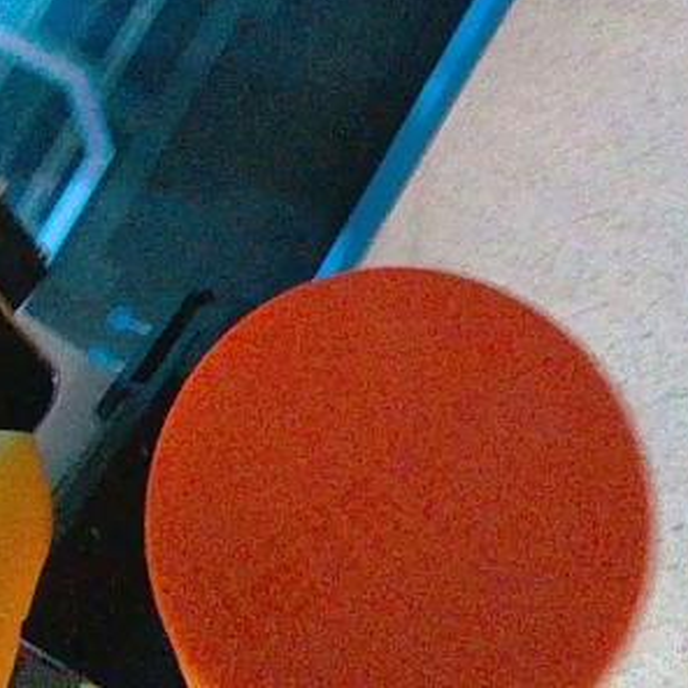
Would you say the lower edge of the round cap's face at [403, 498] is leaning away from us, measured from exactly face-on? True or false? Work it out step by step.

Normal (right, down, forward): (-0.03, -0.37, -0.93)
Result: false

